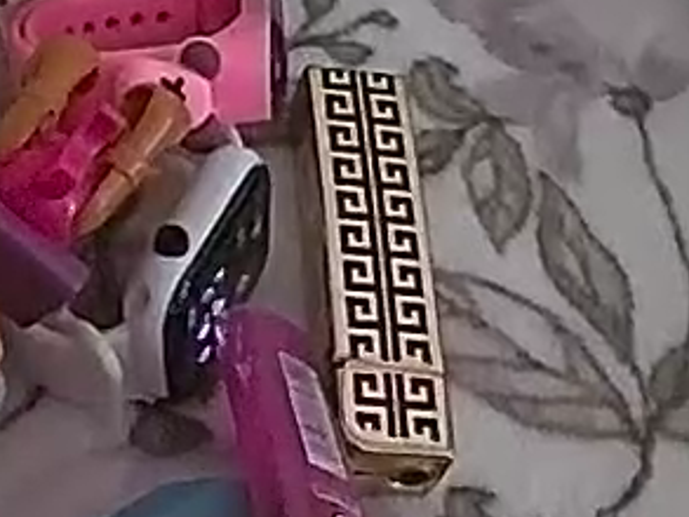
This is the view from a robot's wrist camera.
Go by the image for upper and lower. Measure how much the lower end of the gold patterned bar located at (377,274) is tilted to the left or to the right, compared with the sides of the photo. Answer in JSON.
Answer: {"direction": "right", "degrees": 8}
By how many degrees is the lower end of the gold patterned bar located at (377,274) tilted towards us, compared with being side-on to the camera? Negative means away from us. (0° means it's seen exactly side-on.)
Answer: 32
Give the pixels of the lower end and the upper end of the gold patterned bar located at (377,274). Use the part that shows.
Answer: (401,492) and (342,57)
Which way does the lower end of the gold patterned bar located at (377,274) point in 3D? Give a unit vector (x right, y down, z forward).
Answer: (0.10, 0.84, -0.54)
